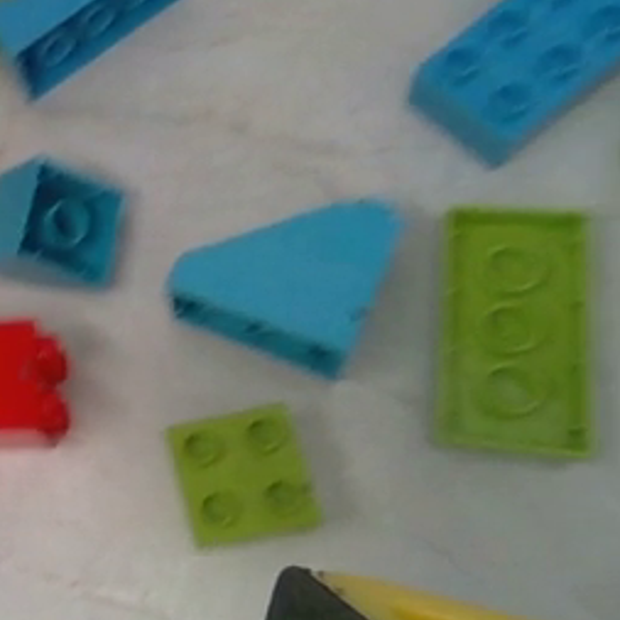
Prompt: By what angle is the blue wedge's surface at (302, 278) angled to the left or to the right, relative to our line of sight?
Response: Right by 2°

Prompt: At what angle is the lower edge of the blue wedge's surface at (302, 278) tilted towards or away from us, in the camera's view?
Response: Towards by 19°

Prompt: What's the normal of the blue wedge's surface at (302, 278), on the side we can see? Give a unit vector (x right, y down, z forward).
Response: x=0.05, y=-0.29, z=-0.96

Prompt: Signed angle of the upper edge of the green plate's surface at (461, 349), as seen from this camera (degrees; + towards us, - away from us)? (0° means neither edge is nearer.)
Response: -16

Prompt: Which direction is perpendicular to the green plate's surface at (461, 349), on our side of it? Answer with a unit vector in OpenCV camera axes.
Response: x=0.00, y=-0.30, z=-0.95

